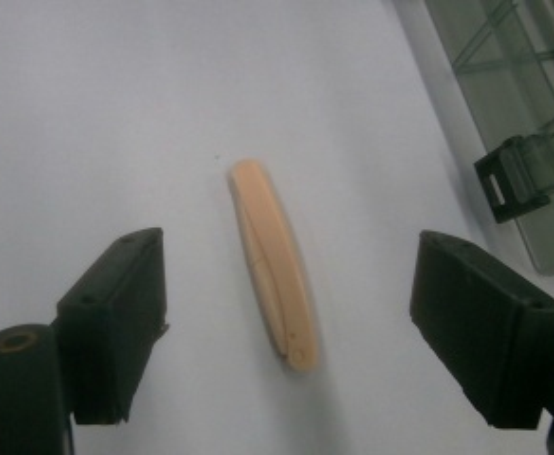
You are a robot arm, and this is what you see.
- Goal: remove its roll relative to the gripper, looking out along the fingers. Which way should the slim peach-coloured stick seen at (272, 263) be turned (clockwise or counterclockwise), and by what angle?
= Turn it 18° clockwise.
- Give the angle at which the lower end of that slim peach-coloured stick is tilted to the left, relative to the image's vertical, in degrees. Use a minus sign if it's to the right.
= -16
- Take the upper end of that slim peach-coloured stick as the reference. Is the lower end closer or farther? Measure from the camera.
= Closer.
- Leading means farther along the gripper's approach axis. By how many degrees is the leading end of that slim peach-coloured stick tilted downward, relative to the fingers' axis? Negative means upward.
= -58
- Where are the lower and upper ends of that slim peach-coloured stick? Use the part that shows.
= (304, 371) and (242, 159)
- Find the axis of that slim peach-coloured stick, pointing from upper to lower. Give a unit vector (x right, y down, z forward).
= [0.28, 0.94, -0.22]
